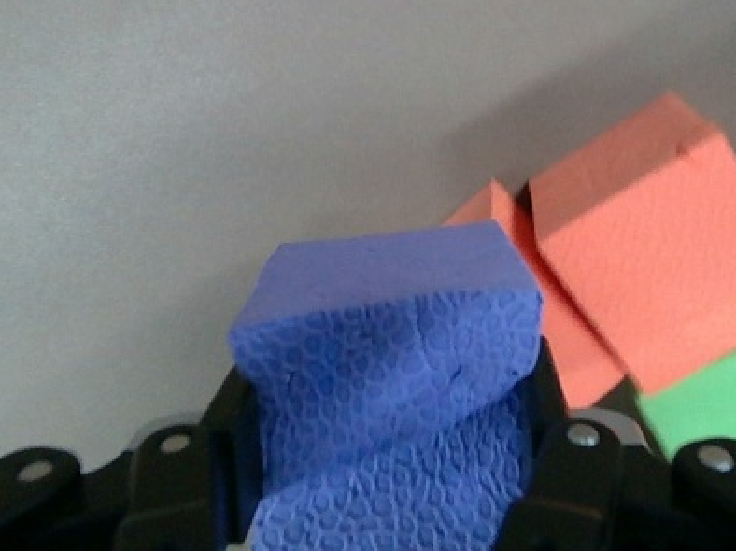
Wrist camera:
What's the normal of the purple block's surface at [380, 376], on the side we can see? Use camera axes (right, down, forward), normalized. (-0.02, 0.25, -0.97)
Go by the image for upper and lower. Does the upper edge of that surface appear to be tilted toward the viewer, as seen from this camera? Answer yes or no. Yes.
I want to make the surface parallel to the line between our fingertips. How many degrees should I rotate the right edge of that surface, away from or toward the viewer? Turn it 4° toward the viewer.
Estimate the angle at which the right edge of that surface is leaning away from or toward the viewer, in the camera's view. 0°.
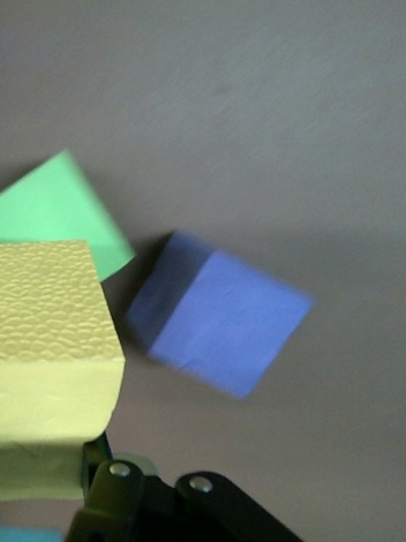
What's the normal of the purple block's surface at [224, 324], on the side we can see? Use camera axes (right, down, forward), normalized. (0.34, 0.25, -0.91)
